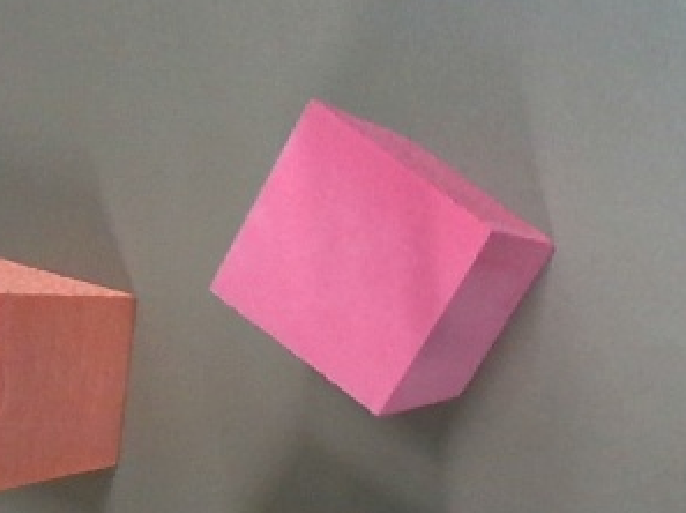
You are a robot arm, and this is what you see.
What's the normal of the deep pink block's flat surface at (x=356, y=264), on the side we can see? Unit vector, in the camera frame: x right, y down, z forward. (-0.45, -0.05, -0.89)
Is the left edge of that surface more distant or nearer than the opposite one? More distant.
